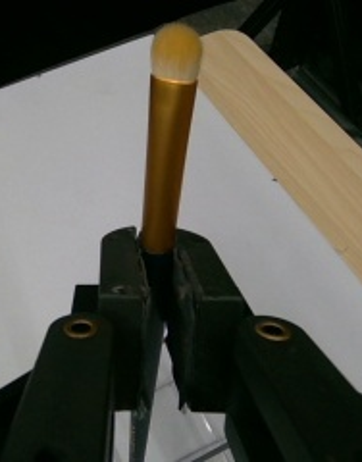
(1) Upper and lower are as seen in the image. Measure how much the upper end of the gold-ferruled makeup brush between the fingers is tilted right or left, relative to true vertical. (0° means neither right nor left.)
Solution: 1° right
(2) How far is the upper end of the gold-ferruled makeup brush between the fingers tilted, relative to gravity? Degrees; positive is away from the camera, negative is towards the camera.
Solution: 30
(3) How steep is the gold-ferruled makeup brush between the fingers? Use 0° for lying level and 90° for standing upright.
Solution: 60°
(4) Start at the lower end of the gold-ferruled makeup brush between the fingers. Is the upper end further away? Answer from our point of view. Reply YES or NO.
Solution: NO
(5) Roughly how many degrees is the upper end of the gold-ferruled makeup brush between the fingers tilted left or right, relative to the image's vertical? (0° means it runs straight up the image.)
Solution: 6° right
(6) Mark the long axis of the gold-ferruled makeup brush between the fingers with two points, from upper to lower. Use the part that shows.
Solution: [182, 23] and [157, 254]
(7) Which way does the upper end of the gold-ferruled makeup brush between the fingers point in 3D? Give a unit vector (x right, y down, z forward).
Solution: x=0.12, y=-0.85, z=-0.51
